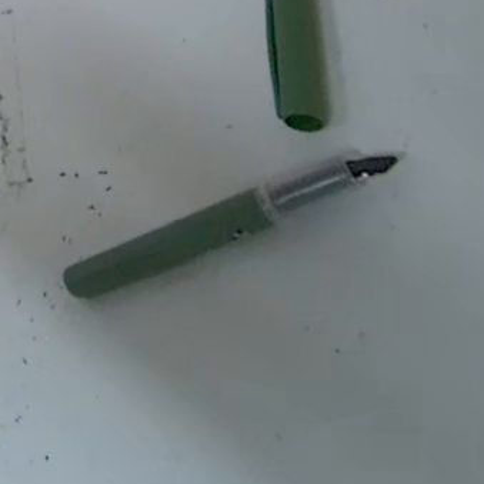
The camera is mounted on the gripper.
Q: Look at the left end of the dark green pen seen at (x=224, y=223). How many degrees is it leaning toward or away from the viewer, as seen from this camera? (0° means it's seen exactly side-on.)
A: Away by 16 degrees
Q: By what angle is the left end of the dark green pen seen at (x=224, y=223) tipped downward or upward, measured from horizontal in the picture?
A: Down by 23 degrees
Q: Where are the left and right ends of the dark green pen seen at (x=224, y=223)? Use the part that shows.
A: (x=67, y=289) and (x=393, y=150)
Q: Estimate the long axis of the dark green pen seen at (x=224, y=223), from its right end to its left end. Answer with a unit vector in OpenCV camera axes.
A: (-0.86, 0.43, 0.27)
